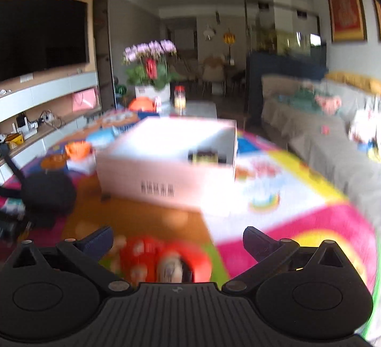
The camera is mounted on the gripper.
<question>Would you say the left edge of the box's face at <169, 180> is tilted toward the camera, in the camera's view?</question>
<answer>No</answer>
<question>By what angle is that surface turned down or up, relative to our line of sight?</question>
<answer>Down by 30 degrees</answer>
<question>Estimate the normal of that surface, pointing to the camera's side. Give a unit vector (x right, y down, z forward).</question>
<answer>(-0.22, 0.45, -0.87)</answer>
